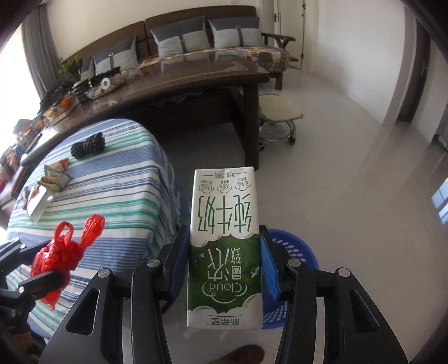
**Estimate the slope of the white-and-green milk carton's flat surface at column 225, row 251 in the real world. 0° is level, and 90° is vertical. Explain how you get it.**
Normal (right, down, forward): x=-0.06, y=-0.51, z=-0.86
Up: x=-0.06, y=-0.61, z=-0.79
Result: 7°

